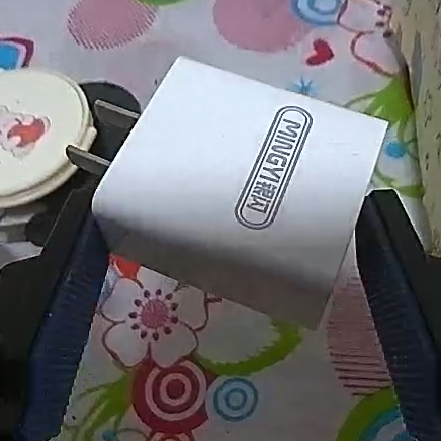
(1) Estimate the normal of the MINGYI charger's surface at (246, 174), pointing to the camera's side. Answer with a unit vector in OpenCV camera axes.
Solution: [-0.04, -0.41, -0.91]
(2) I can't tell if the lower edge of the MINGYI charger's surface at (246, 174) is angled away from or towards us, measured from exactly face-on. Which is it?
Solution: towards
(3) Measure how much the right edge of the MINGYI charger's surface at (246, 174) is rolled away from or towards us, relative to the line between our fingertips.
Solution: towards by 2°
